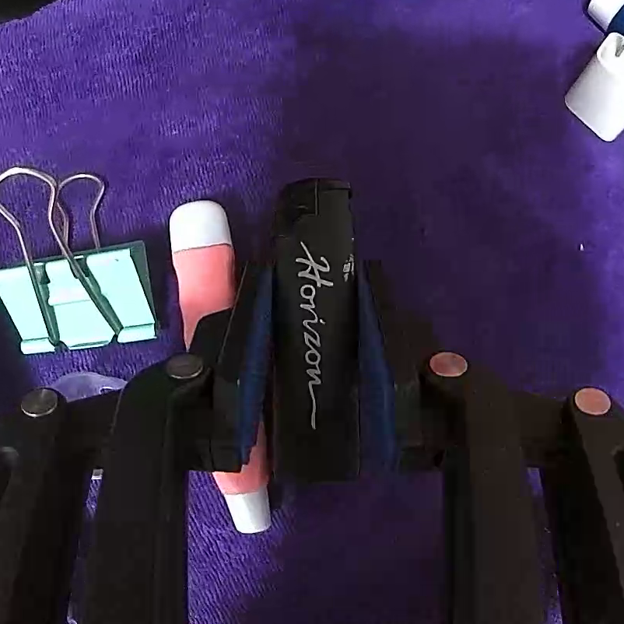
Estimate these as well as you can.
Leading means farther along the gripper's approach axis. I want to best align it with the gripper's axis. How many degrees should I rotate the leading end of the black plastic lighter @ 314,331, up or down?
Turn it 48° down.

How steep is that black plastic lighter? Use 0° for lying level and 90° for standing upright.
2°.

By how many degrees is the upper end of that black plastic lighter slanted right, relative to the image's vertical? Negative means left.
-1

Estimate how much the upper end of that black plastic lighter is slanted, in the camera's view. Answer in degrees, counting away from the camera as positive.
5

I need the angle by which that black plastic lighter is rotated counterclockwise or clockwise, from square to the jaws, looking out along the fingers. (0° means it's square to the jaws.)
1° counterclockwise.

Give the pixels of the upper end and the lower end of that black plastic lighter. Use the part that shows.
312,179 and 317,481

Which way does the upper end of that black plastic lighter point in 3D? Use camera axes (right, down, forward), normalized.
x=-0.02, y=-0.99, z=0.12

